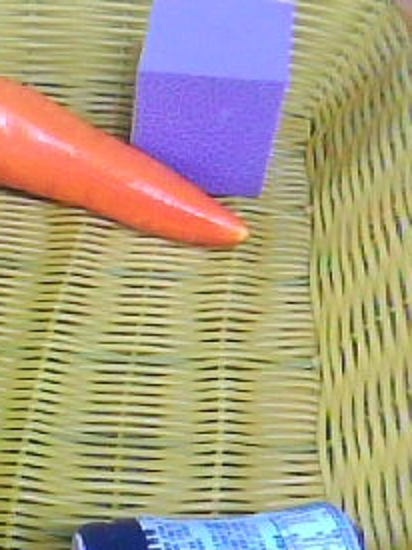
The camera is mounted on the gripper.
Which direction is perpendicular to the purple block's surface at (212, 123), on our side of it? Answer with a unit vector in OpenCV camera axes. x=-0.05, y=0.68, z=-0.73
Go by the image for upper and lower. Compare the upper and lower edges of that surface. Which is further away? Lower.
